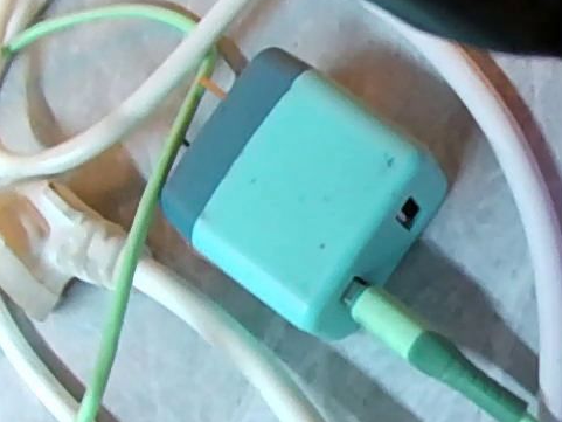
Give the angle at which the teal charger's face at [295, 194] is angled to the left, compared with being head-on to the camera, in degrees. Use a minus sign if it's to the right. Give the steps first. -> Normal (right, down, forward): x=-0.40, y=-0.27, z=-0.88
Result: 24
